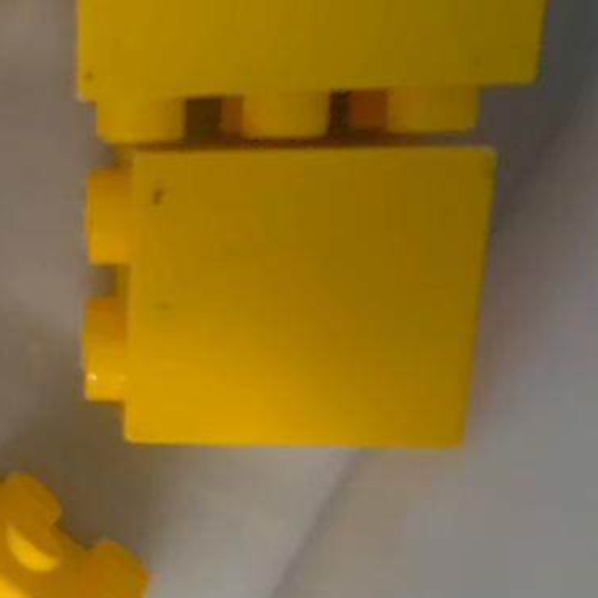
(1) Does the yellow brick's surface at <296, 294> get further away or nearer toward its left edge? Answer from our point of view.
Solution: nearer
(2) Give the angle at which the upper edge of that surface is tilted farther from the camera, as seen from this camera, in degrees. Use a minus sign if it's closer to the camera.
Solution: -7
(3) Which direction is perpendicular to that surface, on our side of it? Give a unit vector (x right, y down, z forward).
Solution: x=0.19, y=0.12, z=-0.97
